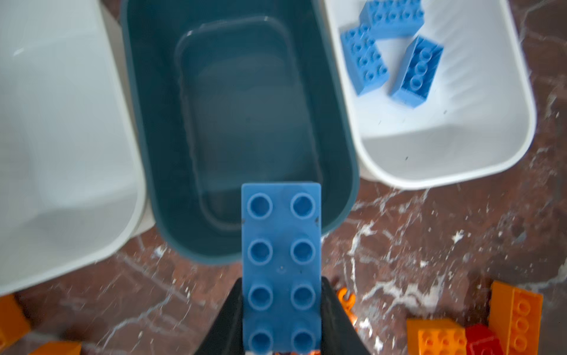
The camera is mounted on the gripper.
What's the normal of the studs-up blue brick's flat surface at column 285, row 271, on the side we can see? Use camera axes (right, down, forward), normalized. [0.03, -0.01, -1.00]
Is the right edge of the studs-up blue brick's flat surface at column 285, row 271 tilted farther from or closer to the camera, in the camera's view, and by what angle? 3 deg farther from the camera.
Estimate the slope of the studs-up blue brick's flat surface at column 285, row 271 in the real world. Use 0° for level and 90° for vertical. 4 deg.
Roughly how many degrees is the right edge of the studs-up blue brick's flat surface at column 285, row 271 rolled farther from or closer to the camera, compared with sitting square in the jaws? 1 deg farther from the camera.
